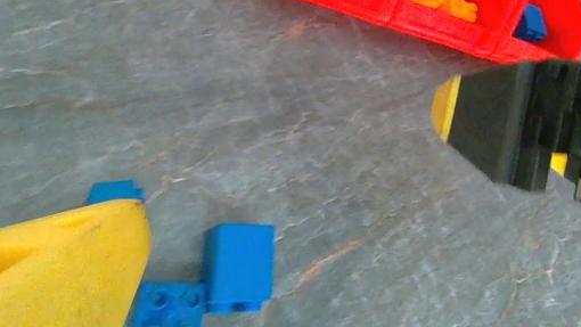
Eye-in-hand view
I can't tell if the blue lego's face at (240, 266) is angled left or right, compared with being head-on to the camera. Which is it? right
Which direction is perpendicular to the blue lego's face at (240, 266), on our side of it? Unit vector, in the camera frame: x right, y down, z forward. [0.38, -0.23, -0.90]
